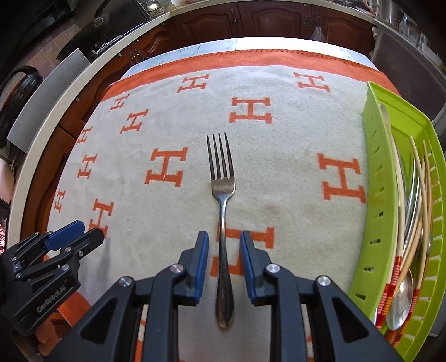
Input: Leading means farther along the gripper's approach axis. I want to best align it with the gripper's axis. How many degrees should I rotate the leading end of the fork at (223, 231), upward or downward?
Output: Turn it downward by 54 degrees.
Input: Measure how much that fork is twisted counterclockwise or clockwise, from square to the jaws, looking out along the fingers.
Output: 0 degrees.
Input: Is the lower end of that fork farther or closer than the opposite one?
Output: Closer.
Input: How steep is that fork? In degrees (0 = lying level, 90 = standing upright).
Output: 1 degree.
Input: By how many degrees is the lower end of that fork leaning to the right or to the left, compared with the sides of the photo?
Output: 0 degrees.
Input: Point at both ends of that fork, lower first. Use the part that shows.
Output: (223, 328) and (223, 132)
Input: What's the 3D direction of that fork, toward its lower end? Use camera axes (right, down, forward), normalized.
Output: x=0.00, y=0.90, z=-0.43
